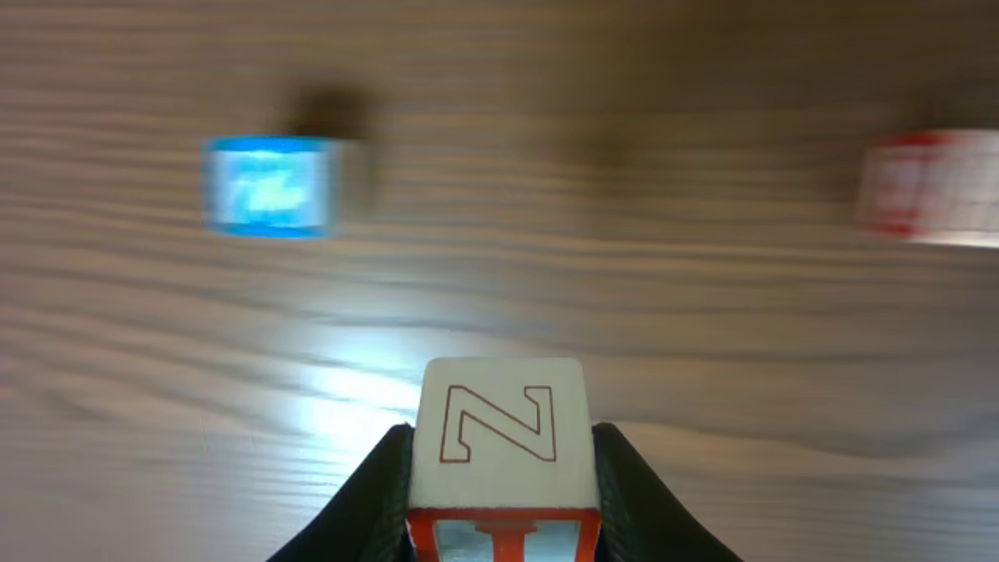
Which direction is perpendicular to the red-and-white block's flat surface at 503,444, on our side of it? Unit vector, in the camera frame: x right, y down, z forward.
(-0.03, -0.73, -0.69)
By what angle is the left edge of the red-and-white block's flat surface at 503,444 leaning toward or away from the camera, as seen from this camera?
2 degrees away
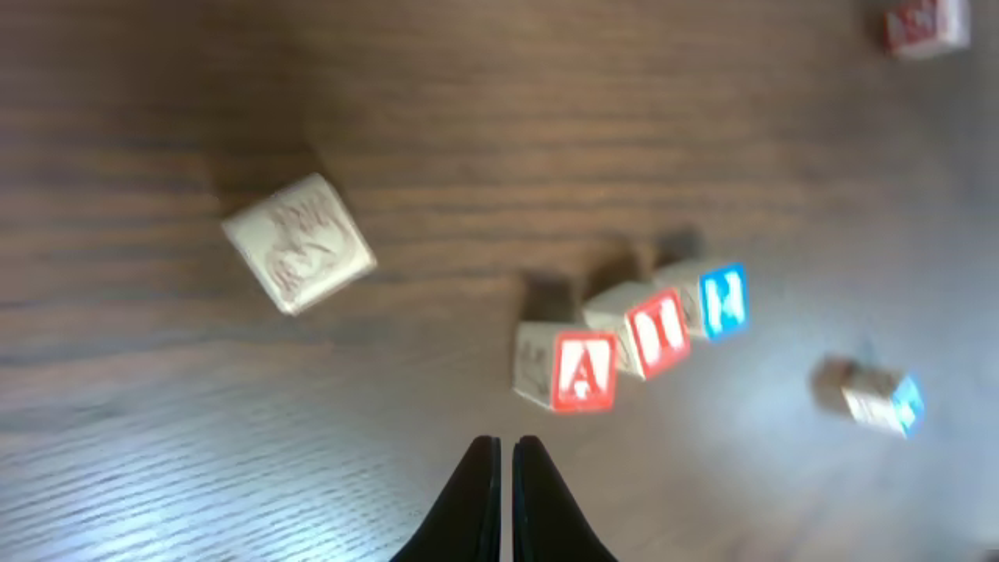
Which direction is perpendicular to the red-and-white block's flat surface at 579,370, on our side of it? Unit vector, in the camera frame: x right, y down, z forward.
(0.47, 0.07, -0.88)
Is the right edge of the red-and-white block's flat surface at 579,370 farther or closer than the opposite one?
Farther
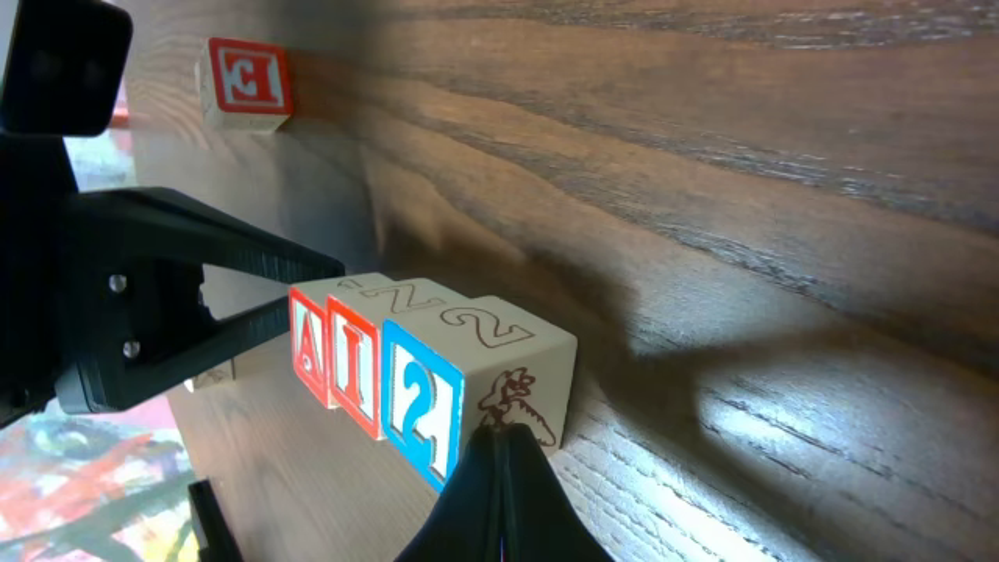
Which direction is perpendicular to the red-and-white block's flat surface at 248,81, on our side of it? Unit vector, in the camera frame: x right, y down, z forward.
(0.65, -0.05, -0.76)
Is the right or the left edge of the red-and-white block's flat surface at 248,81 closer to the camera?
Left
